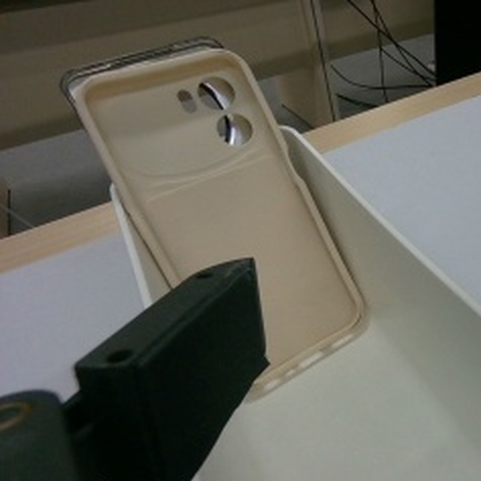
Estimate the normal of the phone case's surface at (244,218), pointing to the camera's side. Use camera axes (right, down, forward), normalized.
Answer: [0.06, -0.09, -0.99]
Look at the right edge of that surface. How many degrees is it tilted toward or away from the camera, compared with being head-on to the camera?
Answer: away from the camera by 4 deg
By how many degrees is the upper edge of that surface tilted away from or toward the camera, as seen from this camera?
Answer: away from the camera by 8 deg
